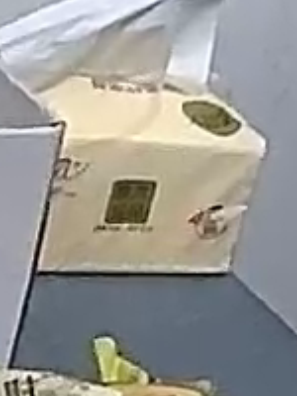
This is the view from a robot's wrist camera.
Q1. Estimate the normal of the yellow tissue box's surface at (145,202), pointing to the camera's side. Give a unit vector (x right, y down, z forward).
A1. (0.38, 0.49, -0.78)

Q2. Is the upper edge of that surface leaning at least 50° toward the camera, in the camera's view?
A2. no

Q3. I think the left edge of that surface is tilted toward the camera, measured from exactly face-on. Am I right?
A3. yes

